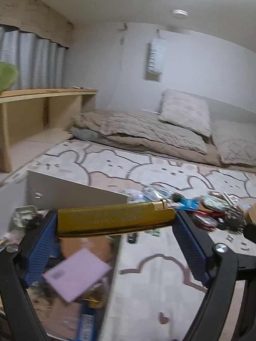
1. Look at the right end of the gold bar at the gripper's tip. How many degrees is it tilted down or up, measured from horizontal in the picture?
up by 7 degrees
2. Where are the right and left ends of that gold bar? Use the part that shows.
x=174, y=211 and x=56, y=224
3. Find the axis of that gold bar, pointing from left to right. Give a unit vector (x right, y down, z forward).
[0.99, -0.12, 0.09]
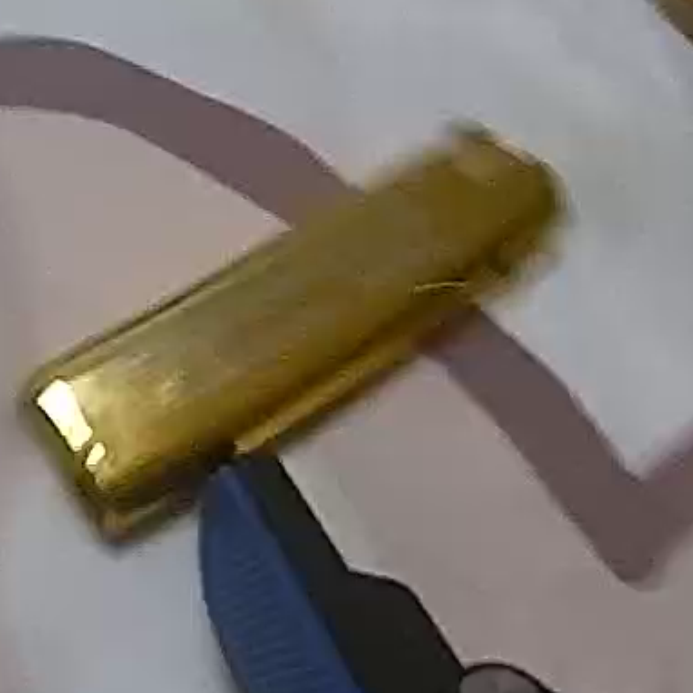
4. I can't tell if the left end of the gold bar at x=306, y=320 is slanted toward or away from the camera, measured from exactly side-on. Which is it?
toward
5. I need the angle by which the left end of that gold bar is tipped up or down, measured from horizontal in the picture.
down by 32 degrees
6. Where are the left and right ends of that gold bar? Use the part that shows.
x=55, y=468 and x=547, y=160
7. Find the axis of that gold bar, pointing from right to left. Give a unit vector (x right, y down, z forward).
[-0.72, 0.46, -0.51]
